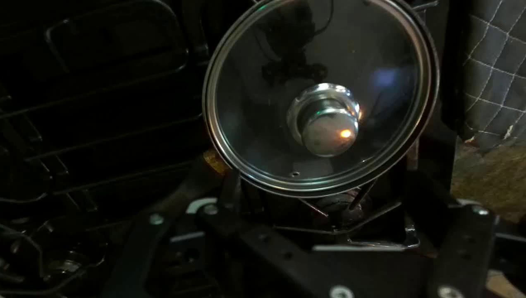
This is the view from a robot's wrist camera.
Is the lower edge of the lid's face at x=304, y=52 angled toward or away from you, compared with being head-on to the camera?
away from me

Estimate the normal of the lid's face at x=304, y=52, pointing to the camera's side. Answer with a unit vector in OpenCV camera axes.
[0.06, 0.59, -0.80]

